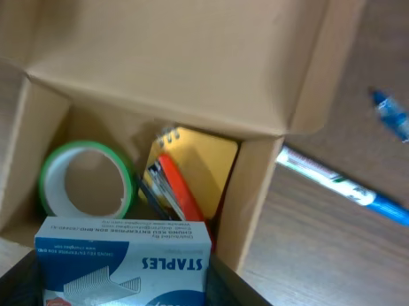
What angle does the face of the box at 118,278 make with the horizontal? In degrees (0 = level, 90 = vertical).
11°
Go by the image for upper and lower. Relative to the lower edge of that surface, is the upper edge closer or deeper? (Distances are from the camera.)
closer
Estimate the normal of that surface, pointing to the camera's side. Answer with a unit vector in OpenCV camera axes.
(0.22, 0.20, -0.96)
